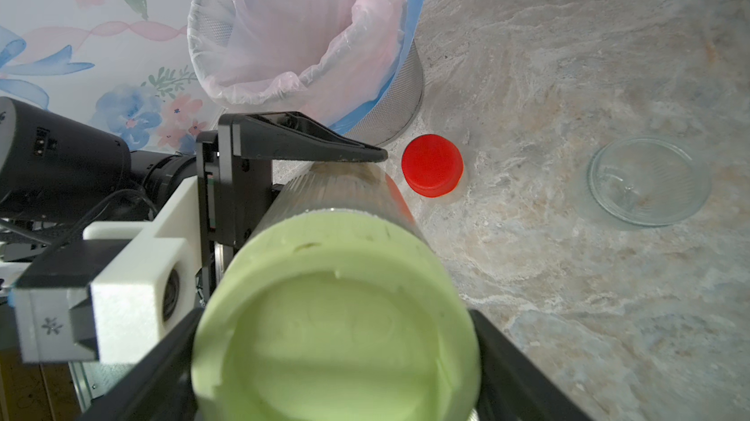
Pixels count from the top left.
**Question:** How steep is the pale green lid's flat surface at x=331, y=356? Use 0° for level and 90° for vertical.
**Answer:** 35°

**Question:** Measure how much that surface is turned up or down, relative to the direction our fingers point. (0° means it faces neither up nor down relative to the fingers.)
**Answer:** 16° up

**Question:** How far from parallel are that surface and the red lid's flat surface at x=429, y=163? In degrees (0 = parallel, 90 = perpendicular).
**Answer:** 32°

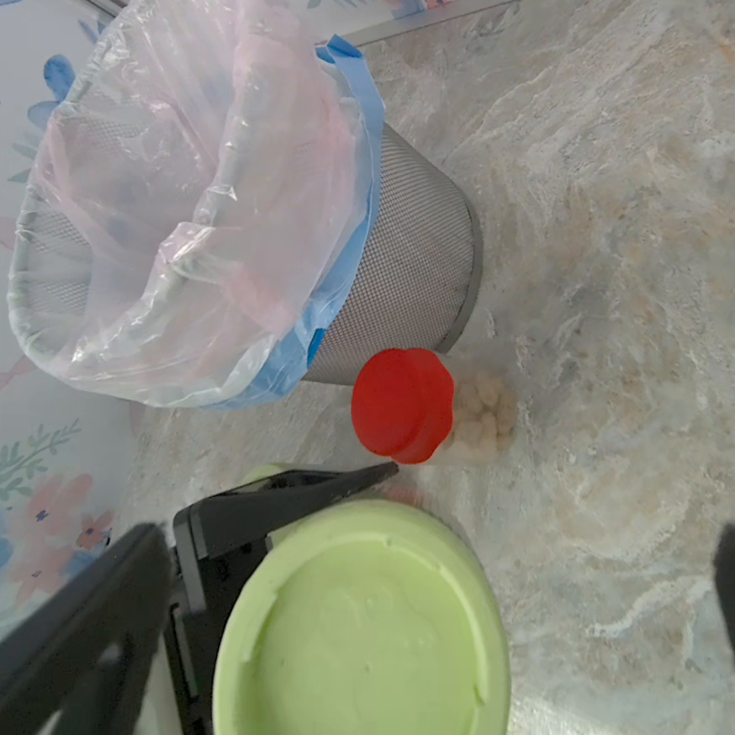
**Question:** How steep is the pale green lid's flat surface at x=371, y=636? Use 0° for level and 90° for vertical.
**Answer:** 27°

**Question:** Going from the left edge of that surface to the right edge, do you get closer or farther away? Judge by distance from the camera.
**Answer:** Closer

